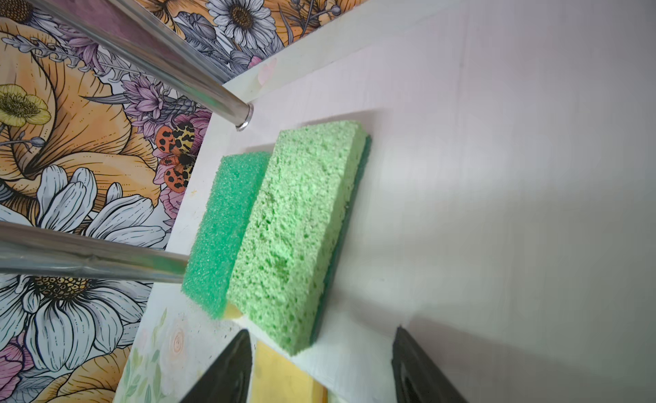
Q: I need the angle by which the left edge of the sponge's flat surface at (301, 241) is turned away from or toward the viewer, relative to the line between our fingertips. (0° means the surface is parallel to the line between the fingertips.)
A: 39° away
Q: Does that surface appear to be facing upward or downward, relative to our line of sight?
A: Up
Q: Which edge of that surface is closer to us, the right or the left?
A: Right
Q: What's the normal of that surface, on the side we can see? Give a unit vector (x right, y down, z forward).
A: [-0.61, -0.32, -0.73]
